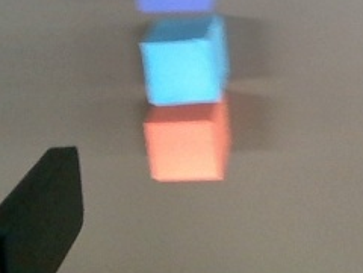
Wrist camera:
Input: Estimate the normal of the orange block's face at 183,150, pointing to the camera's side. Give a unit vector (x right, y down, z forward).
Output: x=-0.21, y=0.54, z=-0.82
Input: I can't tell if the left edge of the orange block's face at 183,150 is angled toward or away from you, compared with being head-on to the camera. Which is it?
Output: Away from me.
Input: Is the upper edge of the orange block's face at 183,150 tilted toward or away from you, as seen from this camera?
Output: Toward me.
